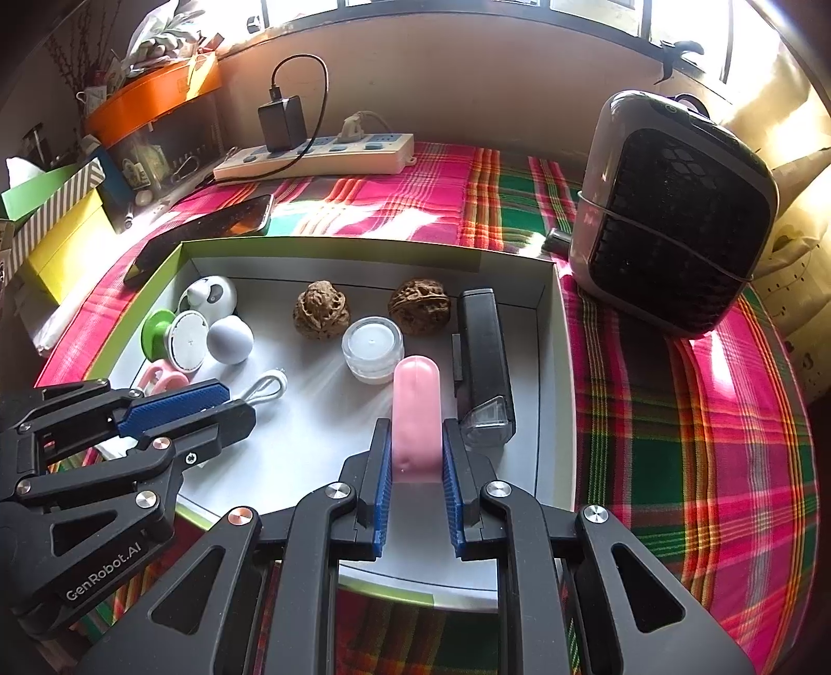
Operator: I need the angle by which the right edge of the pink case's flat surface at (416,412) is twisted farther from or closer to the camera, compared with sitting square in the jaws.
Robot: closer by 1 deg
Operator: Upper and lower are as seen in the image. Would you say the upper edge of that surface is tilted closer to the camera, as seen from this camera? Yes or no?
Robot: no
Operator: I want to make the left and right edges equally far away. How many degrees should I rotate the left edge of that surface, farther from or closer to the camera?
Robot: turn it closer to the camera by 1 deg
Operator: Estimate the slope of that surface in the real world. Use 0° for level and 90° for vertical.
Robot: 3 deg
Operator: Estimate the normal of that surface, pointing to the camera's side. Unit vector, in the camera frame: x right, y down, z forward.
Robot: [-0.01, -0.58, -0.81]
